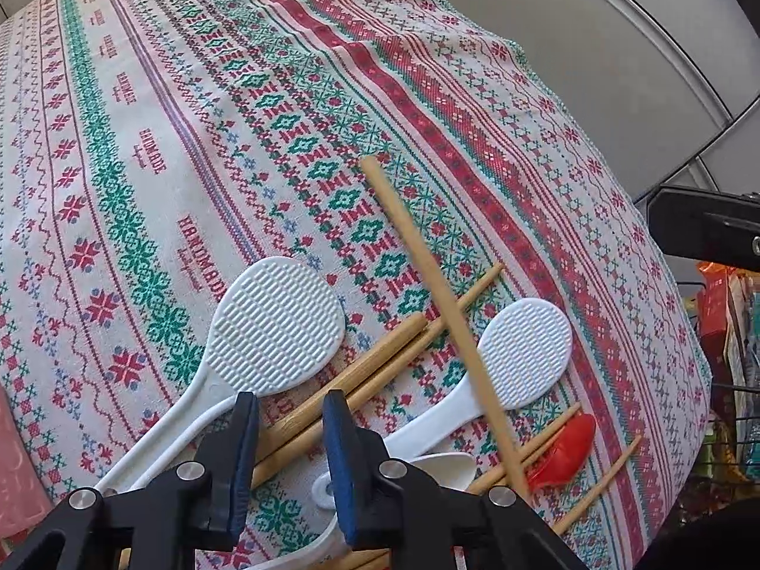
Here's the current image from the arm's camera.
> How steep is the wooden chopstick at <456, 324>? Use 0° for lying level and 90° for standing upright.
1 degree
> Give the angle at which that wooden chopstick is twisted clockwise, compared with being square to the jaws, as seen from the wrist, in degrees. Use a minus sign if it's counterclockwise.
-27
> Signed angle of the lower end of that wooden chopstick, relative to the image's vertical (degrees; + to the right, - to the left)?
25
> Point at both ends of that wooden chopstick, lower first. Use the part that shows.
<524, 502> and <362, 157>
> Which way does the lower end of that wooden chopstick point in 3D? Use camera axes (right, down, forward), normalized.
[0.44, 0.88, -0.18]
